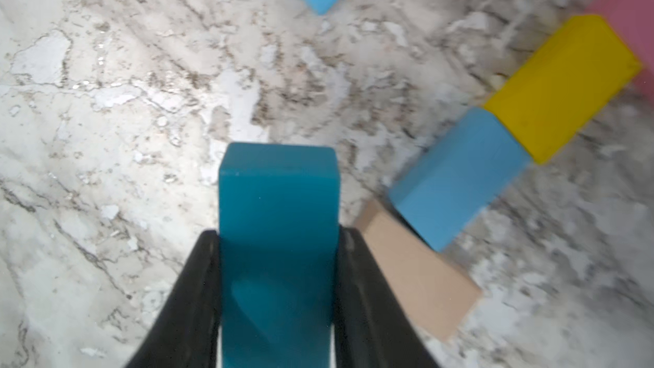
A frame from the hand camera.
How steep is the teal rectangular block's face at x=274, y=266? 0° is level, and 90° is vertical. 5°
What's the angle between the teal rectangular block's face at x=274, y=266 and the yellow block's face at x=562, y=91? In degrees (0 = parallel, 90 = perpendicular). 5°
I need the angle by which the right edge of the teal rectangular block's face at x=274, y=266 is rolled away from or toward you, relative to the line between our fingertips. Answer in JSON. {"direction": "toward", "degrees": 2}
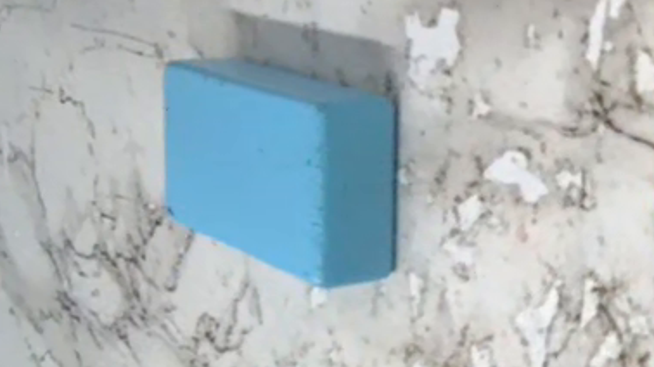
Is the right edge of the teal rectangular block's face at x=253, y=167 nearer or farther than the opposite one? nearer
